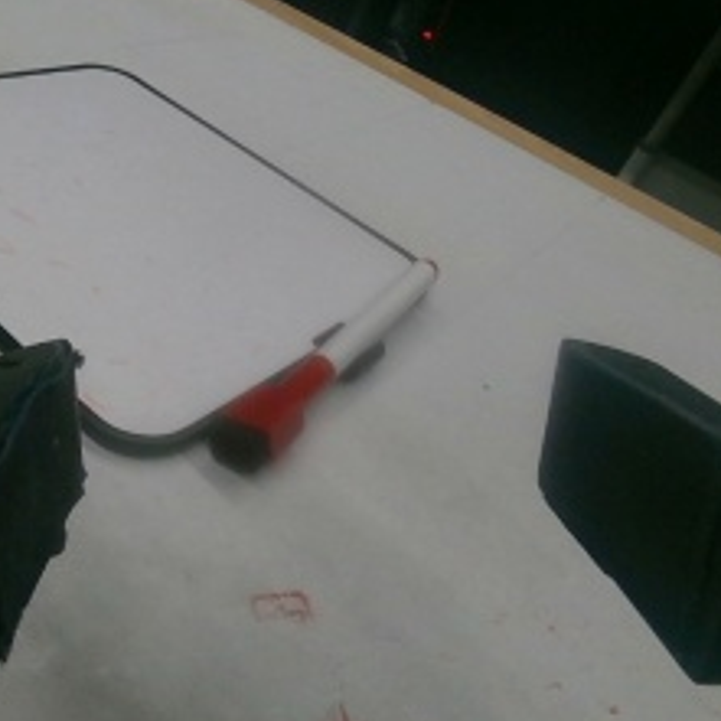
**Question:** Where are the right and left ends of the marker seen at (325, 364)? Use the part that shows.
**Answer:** (433, 264) and (219, 461)

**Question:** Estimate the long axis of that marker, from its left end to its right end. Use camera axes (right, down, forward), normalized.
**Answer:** x=0.42, y=-0.42, z=0.81

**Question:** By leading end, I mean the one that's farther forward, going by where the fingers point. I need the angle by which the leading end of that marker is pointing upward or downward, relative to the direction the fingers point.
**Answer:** 13 deg up

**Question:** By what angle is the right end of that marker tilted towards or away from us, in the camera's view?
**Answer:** 54 deg away

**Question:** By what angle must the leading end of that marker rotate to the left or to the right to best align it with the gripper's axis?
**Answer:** Turn it 33 deg left

